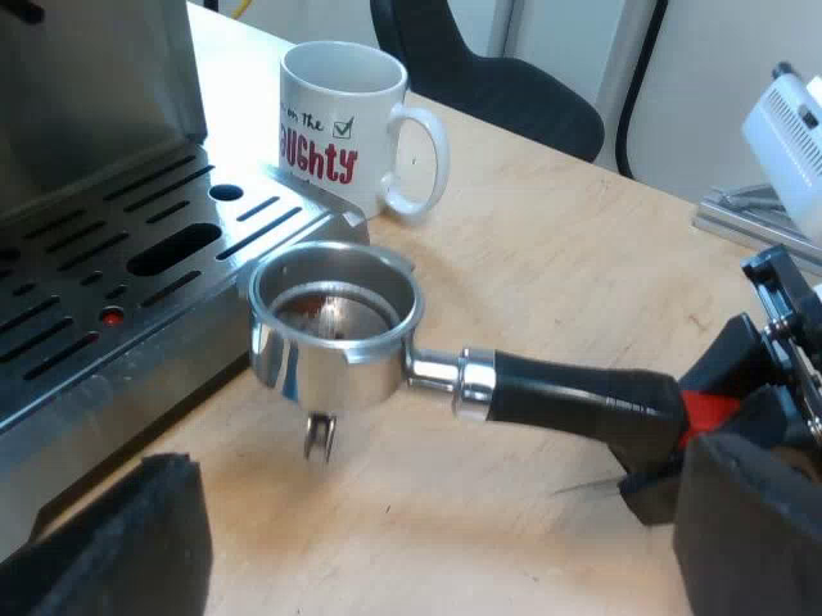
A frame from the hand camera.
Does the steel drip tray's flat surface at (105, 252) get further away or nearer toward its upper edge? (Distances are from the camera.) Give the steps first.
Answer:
Normal (right, down, forward): x=0.13, y=-0.77, z=-0.63
Result: further away
